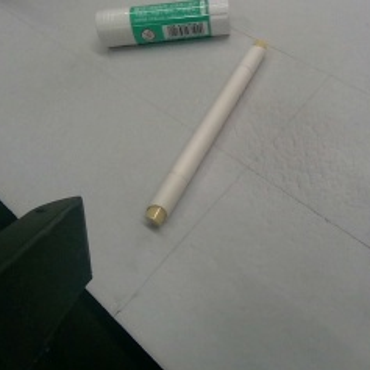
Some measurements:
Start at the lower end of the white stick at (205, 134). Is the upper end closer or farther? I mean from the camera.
farther
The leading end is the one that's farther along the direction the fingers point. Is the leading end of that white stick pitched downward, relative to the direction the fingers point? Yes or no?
no
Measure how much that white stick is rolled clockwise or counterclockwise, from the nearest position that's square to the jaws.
34 deg clockwise
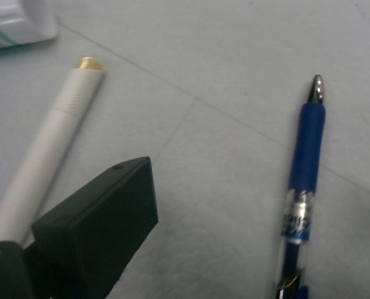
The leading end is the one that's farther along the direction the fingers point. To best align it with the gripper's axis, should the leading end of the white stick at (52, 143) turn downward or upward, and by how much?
turn it 60 deg downward
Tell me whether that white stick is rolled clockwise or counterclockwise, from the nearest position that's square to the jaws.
clockwise
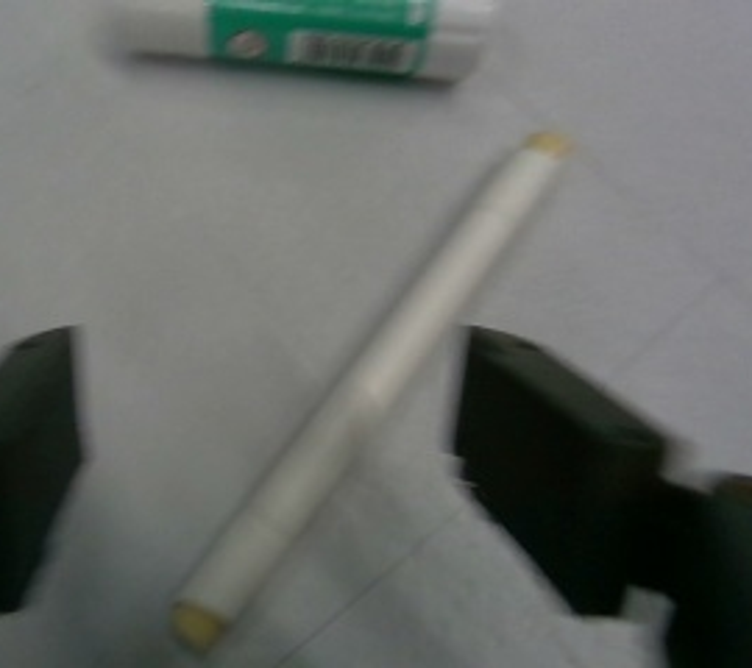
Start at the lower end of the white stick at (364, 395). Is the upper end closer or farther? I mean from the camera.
farther
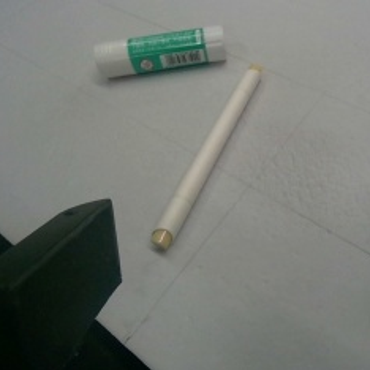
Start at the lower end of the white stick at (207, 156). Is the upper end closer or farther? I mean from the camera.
farther
